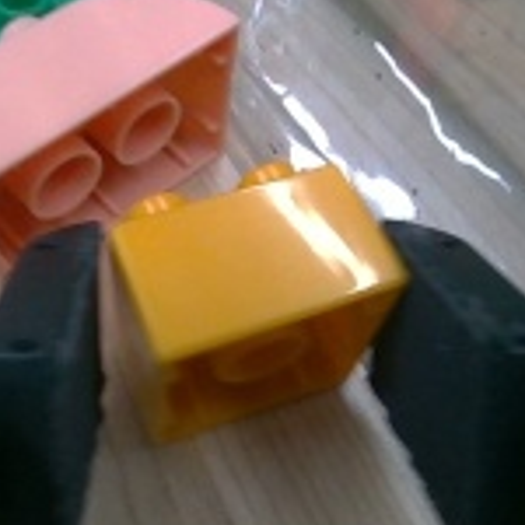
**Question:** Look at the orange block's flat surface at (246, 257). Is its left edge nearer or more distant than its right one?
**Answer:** Nearer

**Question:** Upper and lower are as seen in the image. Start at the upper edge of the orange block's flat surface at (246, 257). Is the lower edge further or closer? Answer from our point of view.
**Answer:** Closer

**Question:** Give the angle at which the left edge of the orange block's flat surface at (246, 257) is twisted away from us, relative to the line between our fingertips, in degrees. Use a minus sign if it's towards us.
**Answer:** -2

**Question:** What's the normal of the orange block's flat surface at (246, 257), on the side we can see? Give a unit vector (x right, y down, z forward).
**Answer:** [0.15, -0.50, -0.86]

